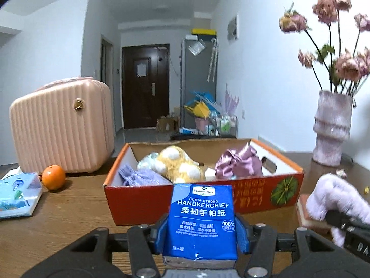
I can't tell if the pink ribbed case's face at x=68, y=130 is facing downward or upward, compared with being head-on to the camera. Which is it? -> Downward
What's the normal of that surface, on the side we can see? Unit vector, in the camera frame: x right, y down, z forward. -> x=0.12, y=0.25, z=-0.96
